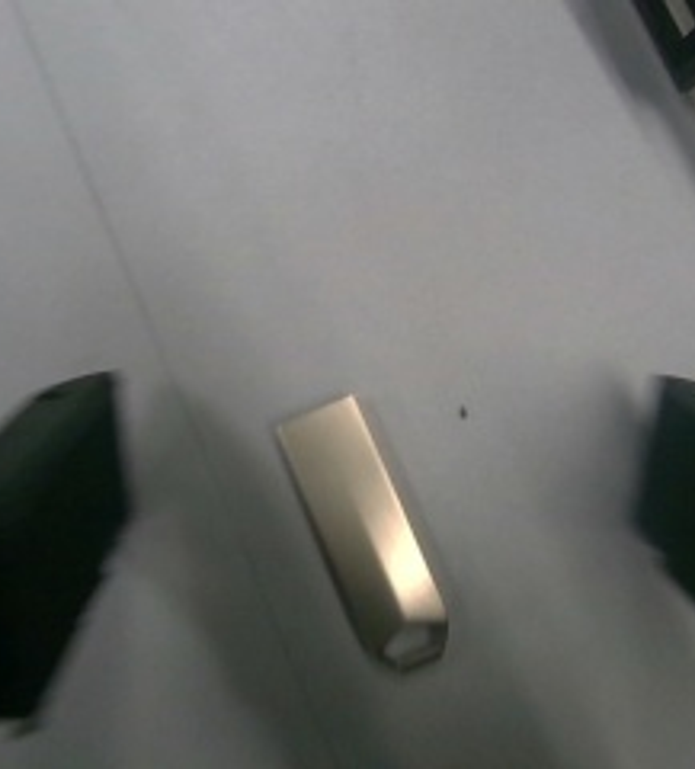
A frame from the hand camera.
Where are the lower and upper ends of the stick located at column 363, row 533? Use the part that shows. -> column 418, row 667 and column 312, row 409
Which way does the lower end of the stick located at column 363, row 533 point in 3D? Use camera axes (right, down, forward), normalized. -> x=0.38, y=0.92, z=-0.11
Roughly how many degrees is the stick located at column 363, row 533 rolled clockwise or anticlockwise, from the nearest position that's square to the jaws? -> 25 degrees anticlockwise.
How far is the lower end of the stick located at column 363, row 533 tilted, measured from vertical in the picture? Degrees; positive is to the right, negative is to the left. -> 22
